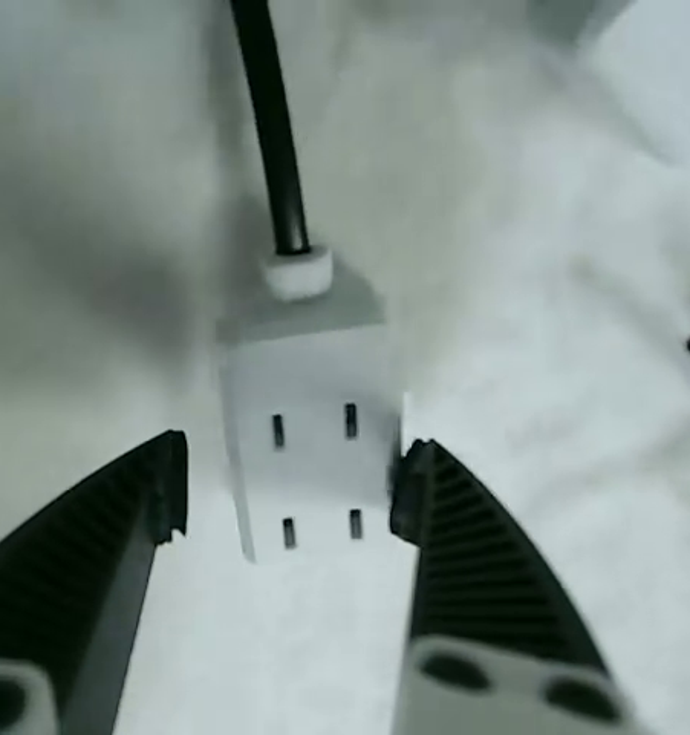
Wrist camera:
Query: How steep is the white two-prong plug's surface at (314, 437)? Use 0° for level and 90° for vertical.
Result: 2°
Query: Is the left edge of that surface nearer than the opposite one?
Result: yes
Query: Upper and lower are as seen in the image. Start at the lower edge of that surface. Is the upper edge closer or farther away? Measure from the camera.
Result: closer
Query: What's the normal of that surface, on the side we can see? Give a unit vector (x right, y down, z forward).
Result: (0.18, 0.44, -0.88)
